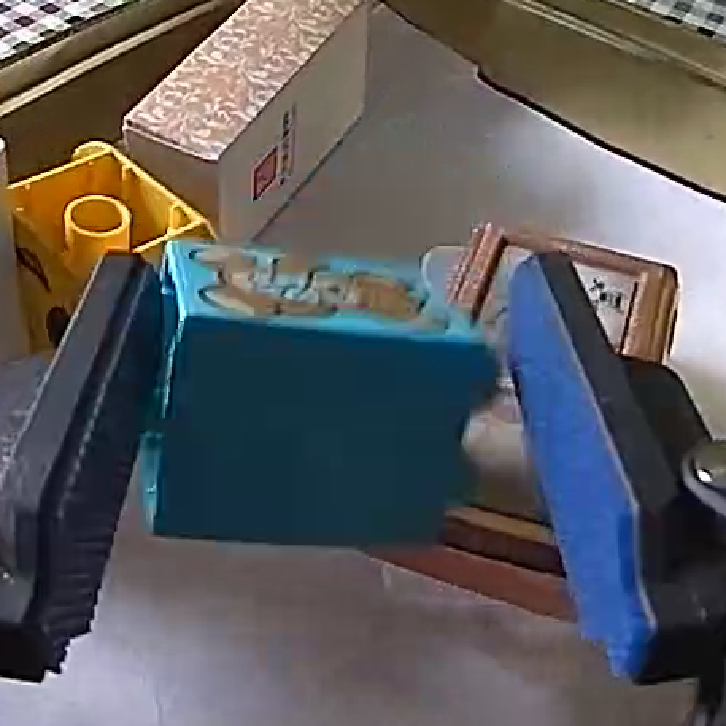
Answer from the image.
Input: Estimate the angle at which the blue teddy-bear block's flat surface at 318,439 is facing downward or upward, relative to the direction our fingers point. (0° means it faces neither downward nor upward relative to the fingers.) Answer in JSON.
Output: {"direction": "up", "degrees": 1}
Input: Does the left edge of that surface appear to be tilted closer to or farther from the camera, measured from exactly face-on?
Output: closer
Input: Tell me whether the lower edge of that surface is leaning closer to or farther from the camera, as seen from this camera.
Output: farther
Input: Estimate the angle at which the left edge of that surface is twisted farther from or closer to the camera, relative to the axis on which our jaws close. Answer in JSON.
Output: {"direction": "closer", "degrees": 8}
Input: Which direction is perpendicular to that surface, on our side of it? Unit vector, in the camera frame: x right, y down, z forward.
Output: (0.17, 0.55, -0.82)
